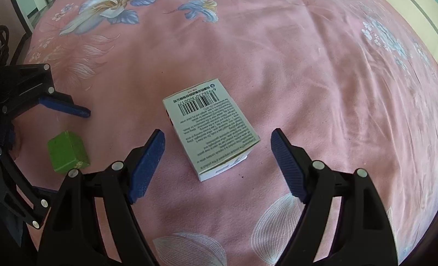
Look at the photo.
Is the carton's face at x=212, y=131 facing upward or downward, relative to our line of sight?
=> upward
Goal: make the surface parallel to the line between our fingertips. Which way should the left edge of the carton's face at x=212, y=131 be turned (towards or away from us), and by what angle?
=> turn it away from us by 3°
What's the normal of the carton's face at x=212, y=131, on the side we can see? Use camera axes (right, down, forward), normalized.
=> x=0.06, y=-0.37, z=-0.93
